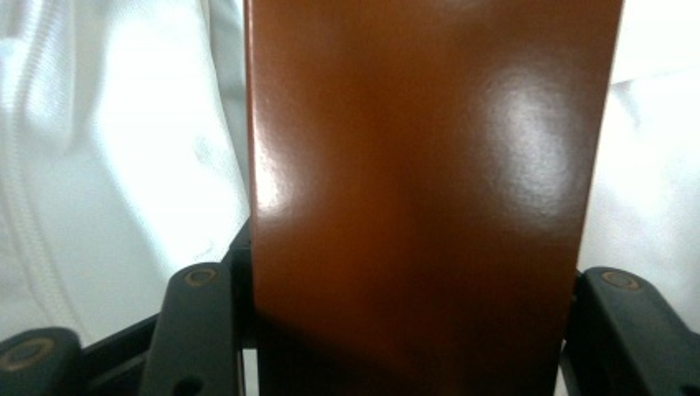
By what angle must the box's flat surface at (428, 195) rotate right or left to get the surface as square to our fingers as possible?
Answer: turn it right by 3 degrees
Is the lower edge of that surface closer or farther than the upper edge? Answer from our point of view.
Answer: farther
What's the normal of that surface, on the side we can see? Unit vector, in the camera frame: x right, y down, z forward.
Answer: x=-0.05, y=0.21, z=-0.98
